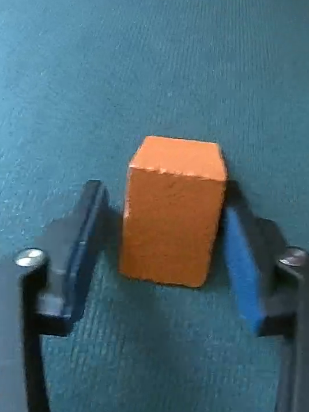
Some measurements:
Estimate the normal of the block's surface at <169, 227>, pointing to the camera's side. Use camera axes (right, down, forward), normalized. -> x=-0.11, y=0.34, z=-0.93
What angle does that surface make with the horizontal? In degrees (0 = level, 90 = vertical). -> 42°
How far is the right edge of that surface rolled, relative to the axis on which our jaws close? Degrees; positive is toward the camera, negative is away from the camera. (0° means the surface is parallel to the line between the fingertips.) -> 6
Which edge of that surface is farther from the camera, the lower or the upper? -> Lower
